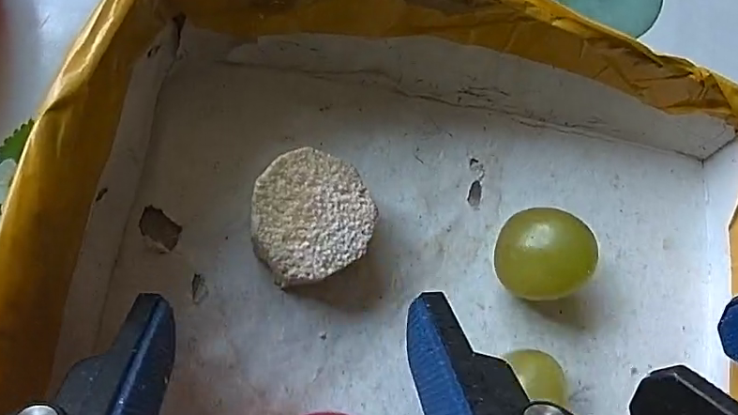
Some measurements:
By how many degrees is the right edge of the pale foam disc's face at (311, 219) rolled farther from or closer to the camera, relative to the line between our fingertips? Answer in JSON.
{"direction": "farther", "degrees": 11}

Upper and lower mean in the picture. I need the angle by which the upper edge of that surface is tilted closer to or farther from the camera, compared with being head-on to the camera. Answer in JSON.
{"direction": "farther", "degrees": 6}

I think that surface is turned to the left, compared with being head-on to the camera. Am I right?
no

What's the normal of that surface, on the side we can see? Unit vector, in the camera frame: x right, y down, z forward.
x=0.33, y=-0.12, z=-0.94

